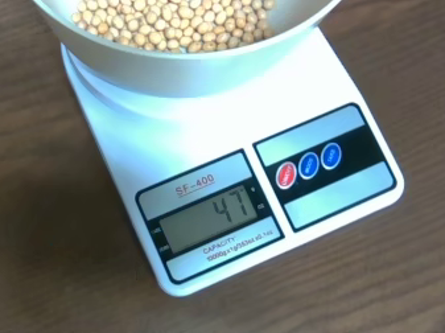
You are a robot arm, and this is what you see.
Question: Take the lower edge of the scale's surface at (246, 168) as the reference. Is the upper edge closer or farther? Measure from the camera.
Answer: farther

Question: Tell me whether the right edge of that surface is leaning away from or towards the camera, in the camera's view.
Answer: away

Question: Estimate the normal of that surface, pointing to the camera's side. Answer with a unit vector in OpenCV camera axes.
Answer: x=0.19, y=-0.30, z=-0.94

